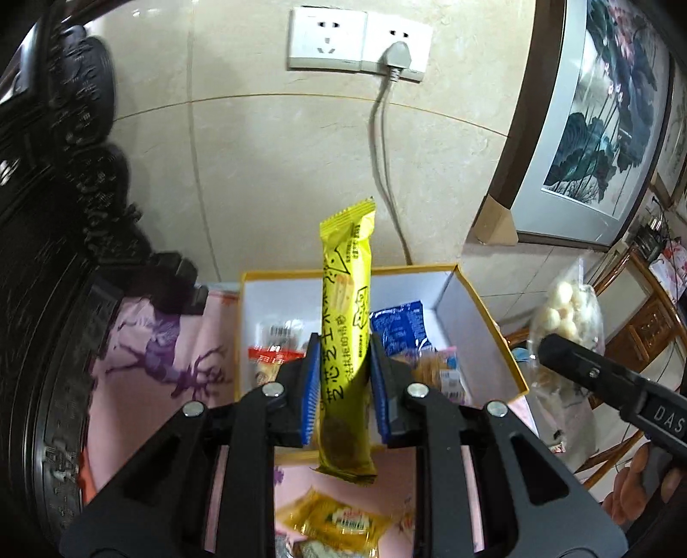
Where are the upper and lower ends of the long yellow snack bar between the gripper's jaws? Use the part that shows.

x=345, y=198 and x=344, y=483

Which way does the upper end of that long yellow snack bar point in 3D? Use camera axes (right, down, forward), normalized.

[0.01, -0.97, 0.25]

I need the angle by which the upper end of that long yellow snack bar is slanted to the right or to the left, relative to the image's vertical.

0°.

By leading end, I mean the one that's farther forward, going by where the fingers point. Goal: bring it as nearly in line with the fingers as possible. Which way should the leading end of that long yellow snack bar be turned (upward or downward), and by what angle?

Turn it down by 59°.

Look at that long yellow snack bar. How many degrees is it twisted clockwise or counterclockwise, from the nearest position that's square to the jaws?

0°.

